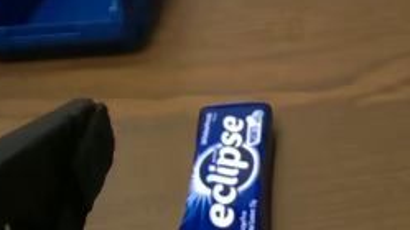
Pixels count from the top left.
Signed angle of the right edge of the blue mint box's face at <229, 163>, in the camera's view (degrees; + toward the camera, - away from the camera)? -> 8
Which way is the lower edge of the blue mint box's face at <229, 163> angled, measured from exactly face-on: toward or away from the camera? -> Toward.
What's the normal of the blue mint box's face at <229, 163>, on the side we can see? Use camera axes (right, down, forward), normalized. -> [-0.13, -0.66, -0.74]
